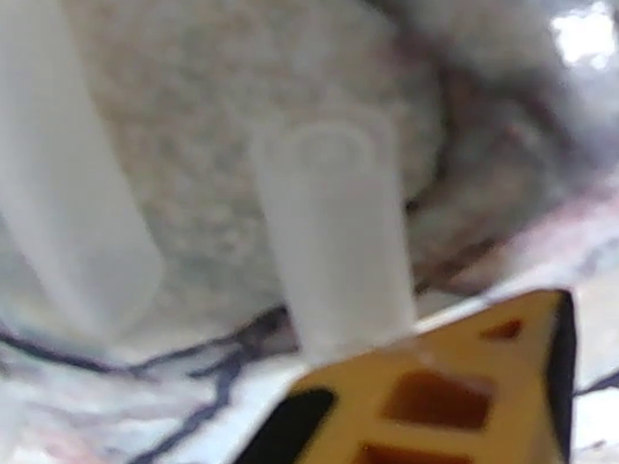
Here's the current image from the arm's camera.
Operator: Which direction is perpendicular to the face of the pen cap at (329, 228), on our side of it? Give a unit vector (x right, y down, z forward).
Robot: (0.16, 0.63, -0.76)
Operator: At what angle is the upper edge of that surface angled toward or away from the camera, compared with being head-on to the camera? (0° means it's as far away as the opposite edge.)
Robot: 39° toward
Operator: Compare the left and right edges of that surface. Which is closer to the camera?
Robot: left
